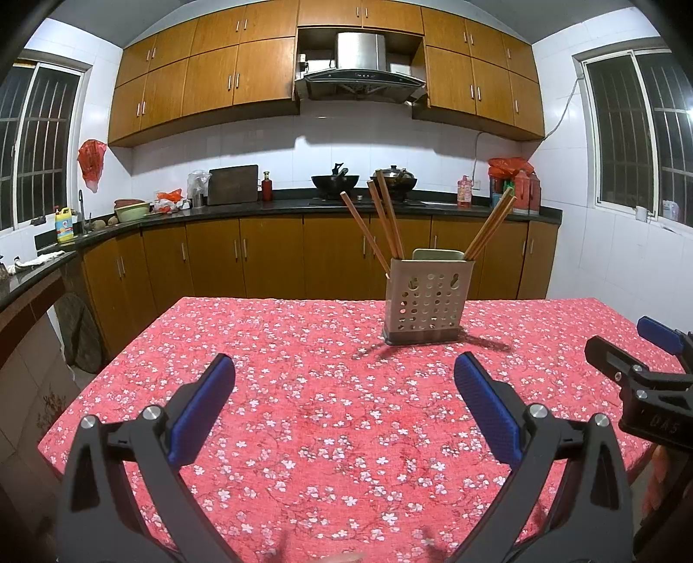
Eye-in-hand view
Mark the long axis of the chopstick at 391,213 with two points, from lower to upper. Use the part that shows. 402,258 and 378,169
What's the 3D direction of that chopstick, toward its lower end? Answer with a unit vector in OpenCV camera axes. (0.30, 0.86, 0.42)
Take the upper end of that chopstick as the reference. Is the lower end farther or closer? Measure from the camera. Farther
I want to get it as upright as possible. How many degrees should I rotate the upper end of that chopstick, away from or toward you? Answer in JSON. {"turn": "away", "degrees": 9}
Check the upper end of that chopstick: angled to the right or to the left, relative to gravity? Left
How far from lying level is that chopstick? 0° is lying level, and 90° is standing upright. 71°
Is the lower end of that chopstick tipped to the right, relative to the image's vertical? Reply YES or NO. YES
